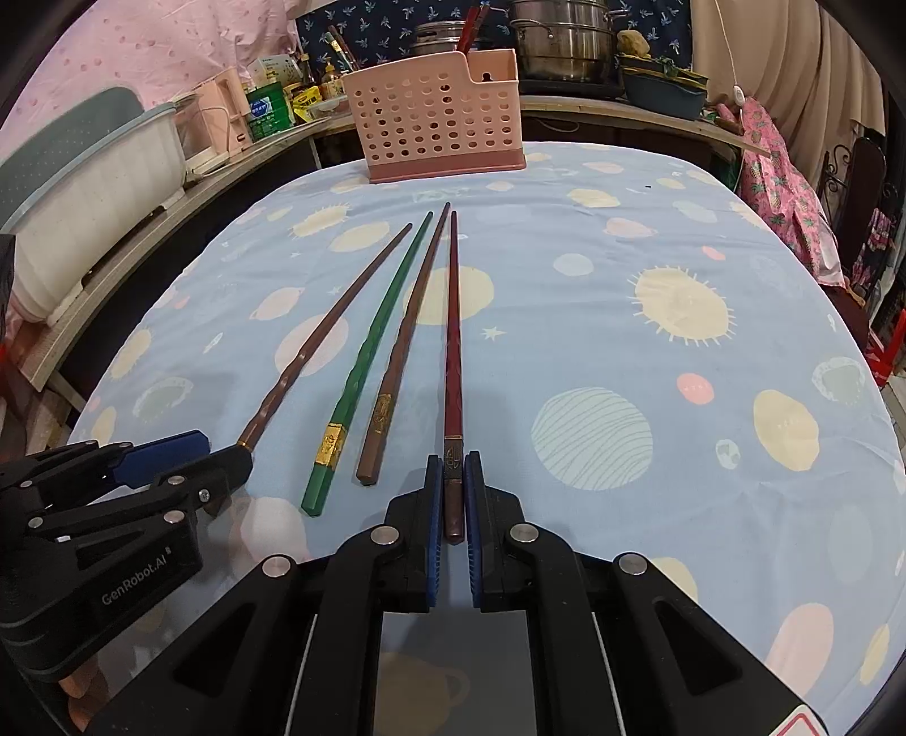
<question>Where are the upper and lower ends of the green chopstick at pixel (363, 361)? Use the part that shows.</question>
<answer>(432, 211) and (308, 515)</answer>
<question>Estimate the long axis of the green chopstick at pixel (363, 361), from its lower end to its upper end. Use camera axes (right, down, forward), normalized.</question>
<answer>[0.15, -0.76, 0.64]</answer>
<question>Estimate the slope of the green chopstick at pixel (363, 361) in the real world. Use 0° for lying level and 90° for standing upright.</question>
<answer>1 deg</answer>
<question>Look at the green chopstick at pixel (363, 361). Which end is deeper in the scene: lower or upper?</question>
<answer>upper</answer>
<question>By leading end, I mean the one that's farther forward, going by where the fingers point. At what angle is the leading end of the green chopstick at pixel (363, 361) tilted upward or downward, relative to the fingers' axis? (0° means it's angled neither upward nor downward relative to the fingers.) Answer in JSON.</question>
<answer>{"direction": "up", "degrees": 37}</answer>
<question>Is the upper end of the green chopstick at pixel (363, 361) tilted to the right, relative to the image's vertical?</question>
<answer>yes</answer>
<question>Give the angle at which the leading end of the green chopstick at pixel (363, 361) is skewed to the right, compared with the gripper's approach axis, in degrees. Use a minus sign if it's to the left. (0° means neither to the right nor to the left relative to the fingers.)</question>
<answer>11</answer>
